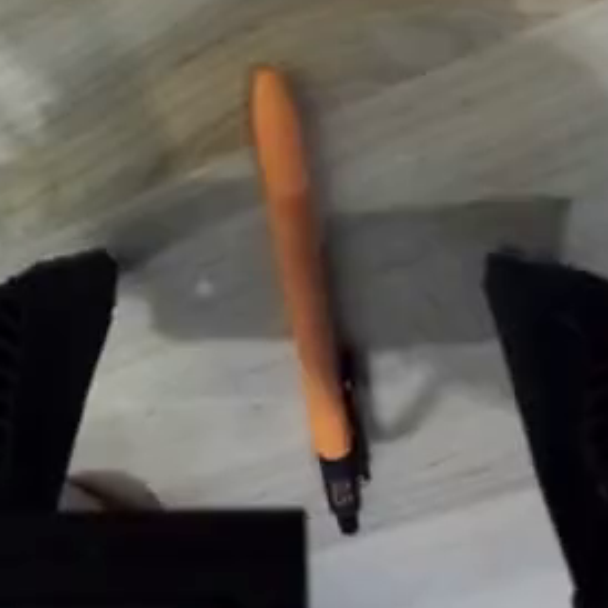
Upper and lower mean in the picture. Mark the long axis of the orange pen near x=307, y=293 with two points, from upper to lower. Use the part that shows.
x=265, y=66 and x=351, y=533
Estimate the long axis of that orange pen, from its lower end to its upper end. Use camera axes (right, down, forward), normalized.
[-0.15, -0.82, -0.55]
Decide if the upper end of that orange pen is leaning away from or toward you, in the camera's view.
Toward me.
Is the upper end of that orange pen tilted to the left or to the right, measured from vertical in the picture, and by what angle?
To the left by 10 degrees.
